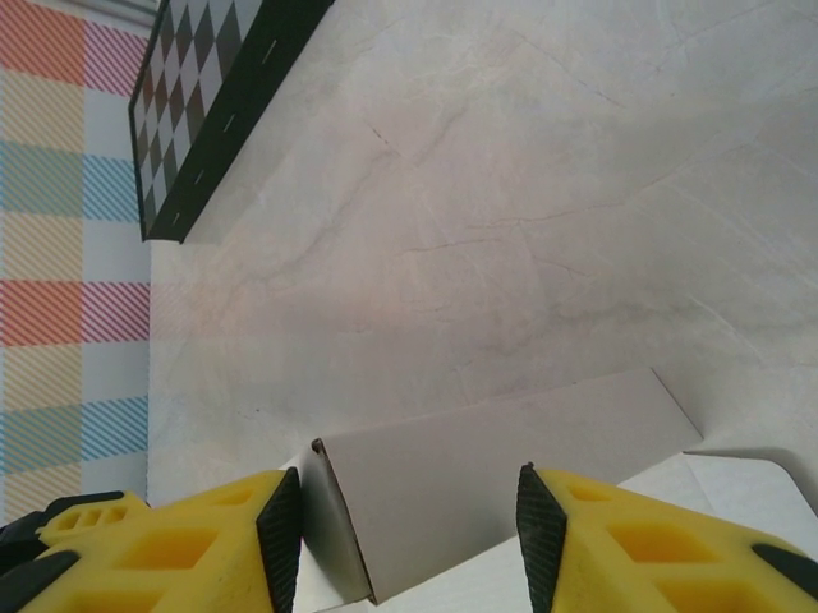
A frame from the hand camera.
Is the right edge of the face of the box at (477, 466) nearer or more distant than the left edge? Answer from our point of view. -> More distant
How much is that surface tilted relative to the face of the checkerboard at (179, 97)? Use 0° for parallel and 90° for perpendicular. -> 89°
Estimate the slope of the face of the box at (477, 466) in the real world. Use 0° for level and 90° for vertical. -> 89°
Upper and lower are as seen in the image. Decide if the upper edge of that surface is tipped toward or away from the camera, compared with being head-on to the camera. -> Away
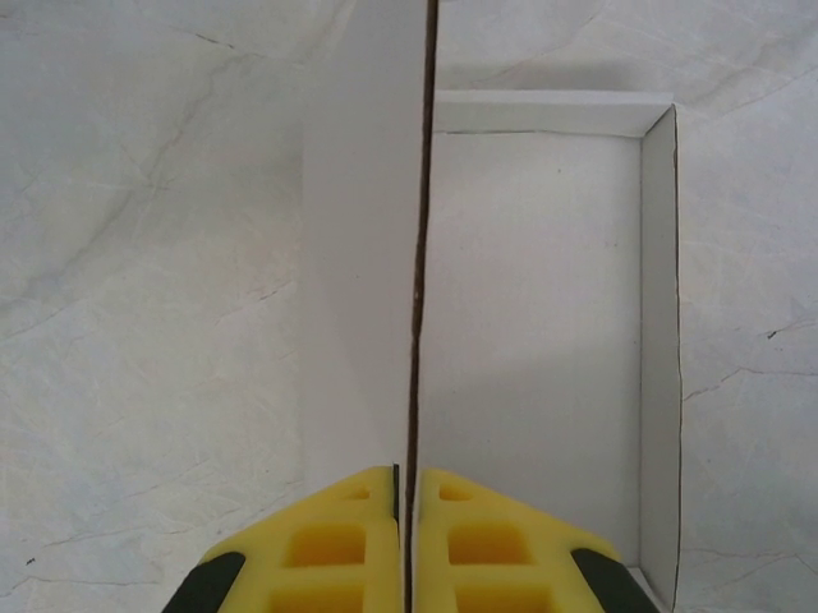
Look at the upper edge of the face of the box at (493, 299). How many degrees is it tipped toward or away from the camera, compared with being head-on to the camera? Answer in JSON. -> {"direction": "toward", "degrees": 2}
